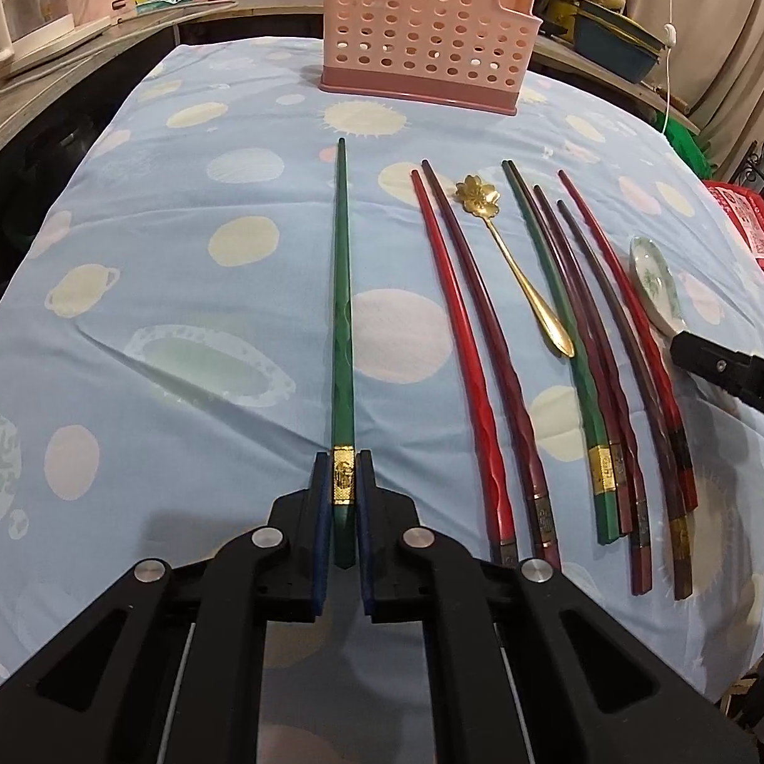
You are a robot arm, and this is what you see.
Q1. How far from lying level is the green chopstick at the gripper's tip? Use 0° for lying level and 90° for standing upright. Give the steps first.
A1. Ends: upper (341, 138); lower (344, 568)
Axis, lower to upper (right, down, forward): x=-0.05, y=-0.89, z=0.46
Up: x=0.13, y=-0.43, z=-0.89
Result: 2 degrees

